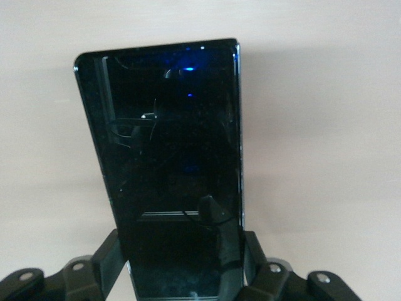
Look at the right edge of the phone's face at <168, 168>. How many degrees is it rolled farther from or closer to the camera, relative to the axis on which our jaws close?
closer by 1 degree
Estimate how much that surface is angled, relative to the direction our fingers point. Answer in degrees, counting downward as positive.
16
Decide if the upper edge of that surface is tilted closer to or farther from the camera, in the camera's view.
closer
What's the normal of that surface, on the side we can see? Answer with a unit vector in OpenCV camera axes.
[-0.02, 0.39, -0.92]
